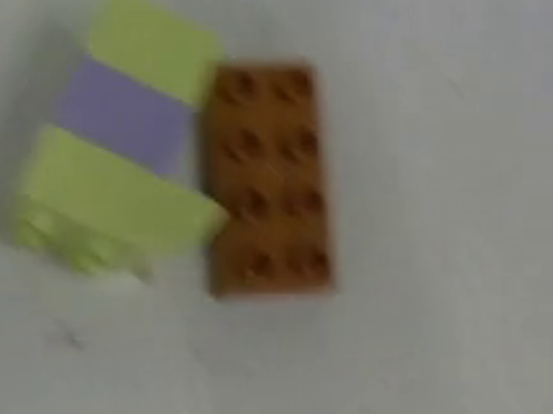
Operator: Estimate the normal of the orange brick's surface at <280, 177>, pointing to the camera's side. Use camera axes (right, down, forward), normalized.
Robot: [0.37, -0.24, -0.90]
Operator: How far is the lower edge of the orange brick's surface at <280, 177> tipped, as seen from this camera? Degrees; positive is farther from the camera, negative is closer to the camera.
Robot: -16
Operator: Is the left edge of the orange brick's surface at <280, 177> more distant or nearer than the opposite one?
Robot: nearer
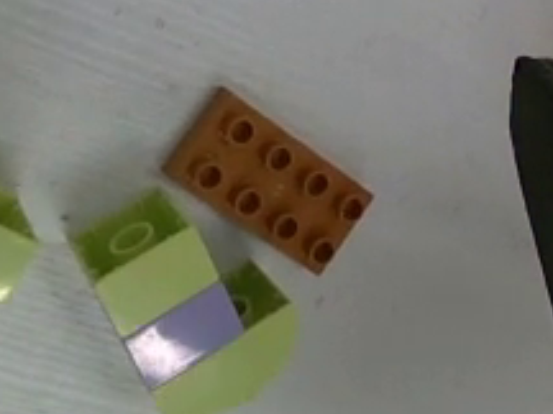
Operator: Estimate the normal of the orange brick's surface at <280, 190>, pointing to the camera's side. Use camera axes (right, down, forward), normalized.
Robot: [0.41, 0.32, -0.85]
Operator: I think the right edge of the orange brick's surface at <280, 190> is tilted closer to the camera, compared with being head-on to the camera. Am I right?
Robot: no
